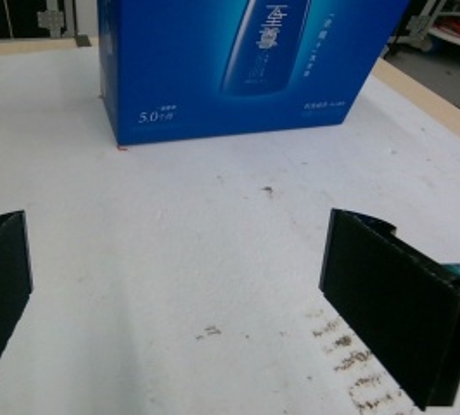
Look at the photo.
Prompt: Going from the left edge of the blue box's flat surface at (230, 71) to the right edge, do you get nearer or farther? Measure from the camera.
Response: farther

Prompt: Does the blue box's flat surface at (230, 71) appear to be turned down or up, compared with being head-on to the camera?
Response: down

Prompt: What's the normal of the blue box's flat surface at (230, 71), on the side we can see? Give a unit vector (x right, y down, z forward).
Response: (0.38, 0.71, -0.60)

